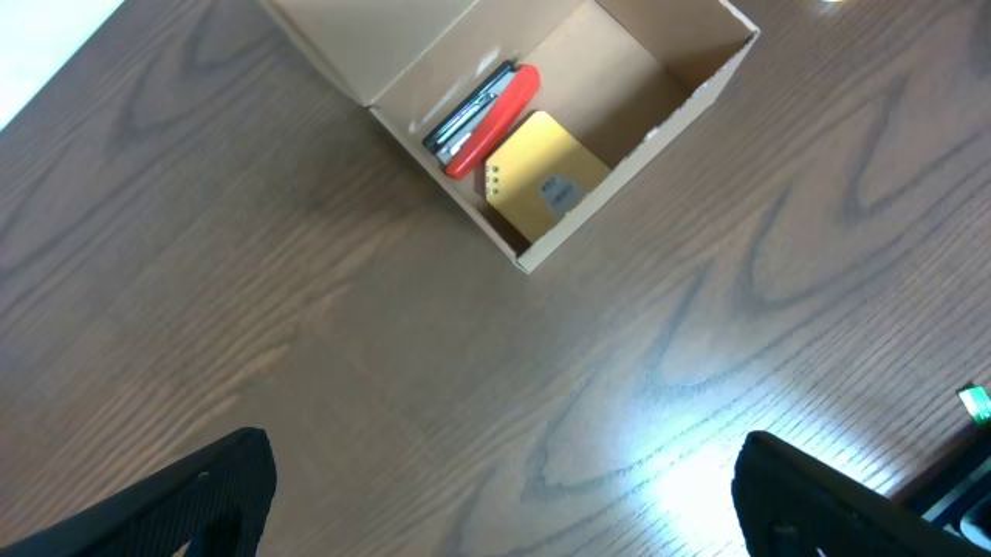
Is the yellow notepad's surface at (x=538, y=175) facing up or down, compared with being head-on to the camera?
Up
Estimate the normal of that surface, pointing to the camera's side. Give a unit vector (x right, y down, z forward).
x=-0.12, y=-0.08, z=-0.99
